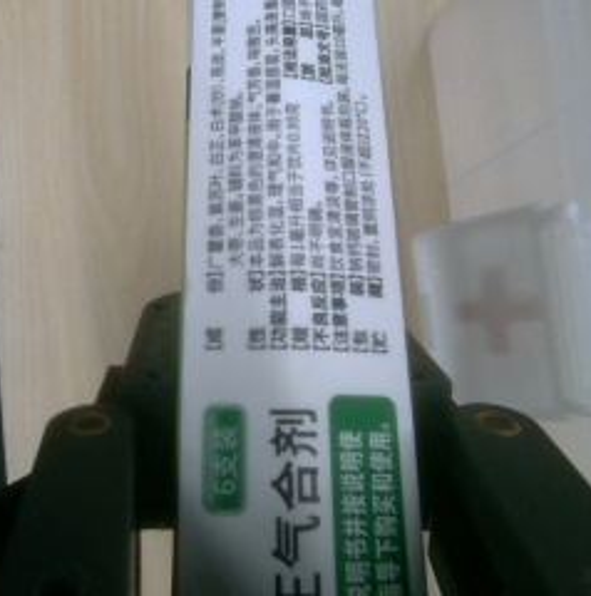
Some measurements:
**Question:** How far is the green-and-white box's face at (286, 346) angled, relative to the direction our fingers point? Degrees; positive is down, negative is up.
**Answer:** -35

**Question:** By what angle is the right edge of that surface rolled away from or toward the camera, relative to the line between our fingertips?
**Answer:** 2° away.

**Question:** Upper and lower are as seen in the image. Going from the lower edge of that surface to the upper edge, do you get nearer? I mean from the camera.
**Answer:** Nope.

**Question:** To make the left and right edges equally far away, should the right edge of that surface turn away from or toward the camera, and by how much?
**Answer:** Turn it 11° toward the camera.

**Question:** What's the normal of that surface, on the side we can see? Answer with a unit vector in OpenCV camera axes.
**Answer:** (0.19, -0.29, -0.94)

